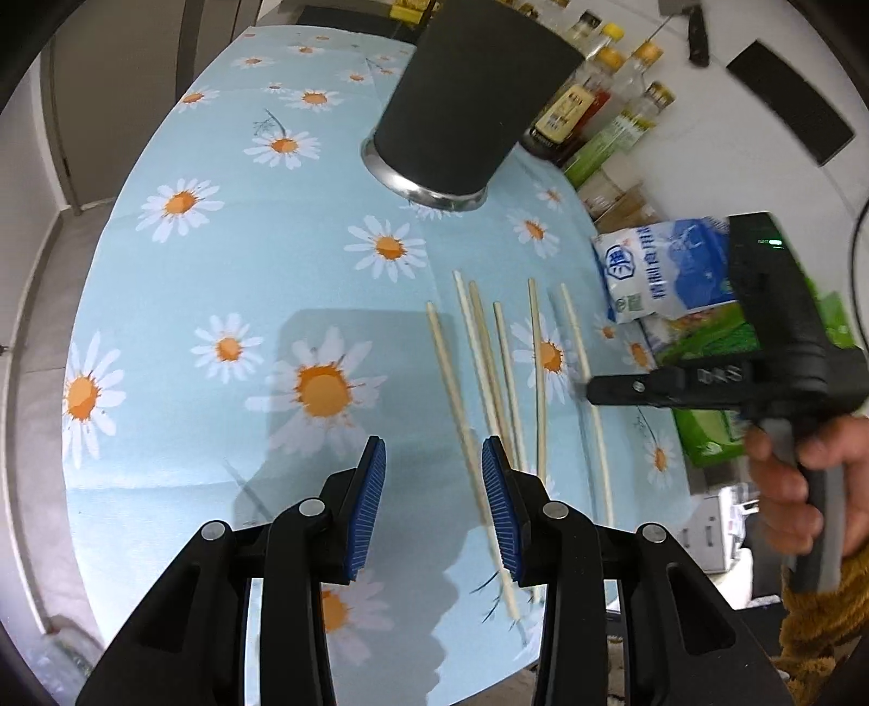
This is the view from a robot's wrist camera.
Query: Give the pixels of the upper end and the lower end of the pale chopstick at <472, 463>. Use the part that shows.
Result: <427, 302> and <515, 621>
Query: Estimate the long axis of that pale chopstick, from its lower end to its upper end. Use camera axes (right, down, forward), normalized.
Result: [-0.25, -0.92, 0.31]
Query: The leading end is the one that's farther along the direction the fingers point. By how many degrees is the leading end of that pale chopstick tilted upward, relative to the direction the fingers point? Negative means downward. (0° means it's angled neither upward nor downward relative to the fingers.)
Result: 58
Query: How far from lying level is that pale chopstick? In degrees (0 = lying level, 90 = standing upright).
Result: 0 deg
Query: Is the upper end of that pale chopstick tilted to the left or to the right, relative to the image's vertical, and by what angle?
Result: left by 15 deg
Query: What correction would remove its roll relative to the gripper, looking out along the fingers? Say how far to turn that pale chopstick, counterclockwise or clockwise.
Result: turn it CW by 17 deg
